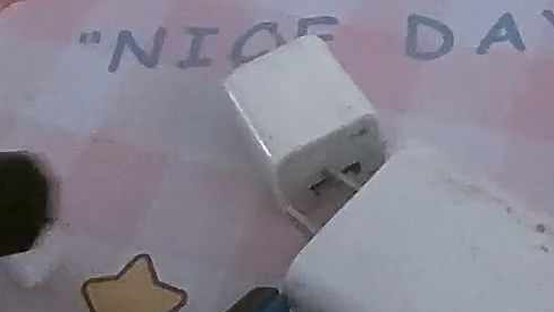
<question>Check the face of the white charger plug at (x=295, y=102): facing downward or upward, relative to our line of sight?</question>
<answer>Upward.</answer>
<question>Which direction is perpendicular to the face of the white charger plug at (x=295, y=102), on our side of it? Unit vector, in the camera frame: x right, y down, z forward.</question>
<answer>x=-0.21, y=-0.58, z=-0.79</answer>
